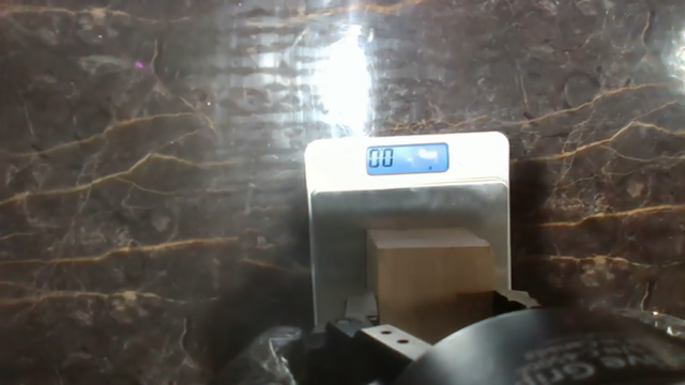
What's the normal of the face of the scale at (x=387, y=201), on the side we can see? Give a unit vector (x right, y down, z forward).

[0.06, 0.04, -1.00]

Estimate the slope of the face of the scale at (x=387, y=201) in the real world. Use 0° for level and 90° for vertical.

3 degrees

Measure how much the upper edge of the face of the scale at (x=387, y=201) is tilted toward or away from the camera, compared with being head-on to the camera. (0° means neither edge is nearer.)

4 degrees toward the camera

